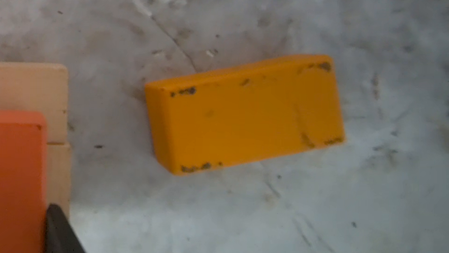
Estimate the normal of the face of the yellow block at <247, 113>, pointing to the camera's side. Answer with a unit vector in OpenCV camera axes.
[0.57, 0.22, -0.80]
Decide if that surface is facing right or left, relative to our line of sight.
right
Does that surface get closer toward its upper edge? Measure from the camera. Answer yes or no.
yes
